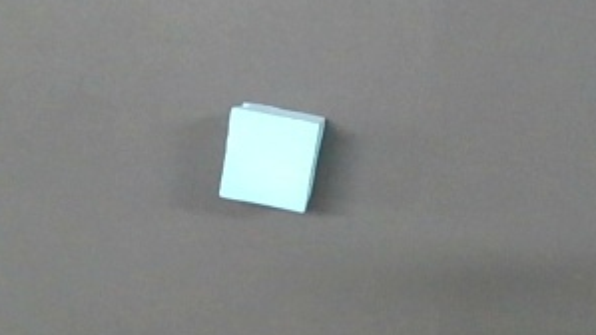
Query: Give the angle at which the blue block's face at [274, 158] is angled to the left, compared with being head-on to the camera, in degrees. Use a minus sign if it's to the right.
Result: 9
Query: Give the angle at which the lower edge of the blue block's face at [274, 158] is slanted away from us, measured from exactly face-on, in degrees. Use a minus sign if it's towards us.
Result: 5
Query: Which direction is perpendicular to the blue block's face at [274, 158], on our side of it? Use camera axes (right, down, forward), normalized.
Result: x=-0.12, y=0.10, z=-0.99
